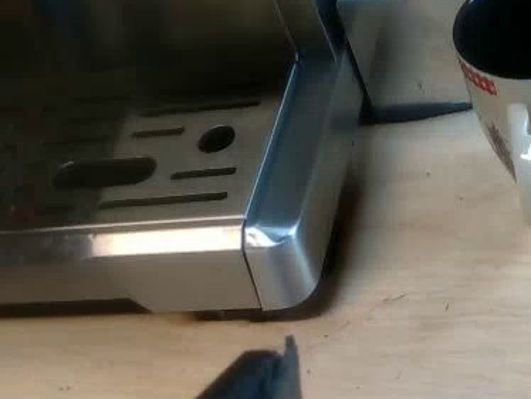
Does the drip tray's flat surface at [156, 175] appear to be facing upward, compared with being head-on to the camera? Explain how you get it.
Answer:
Normal (right, down, forward): x=-0.35, y=-0.66, z=-0.66
Result: Yes.
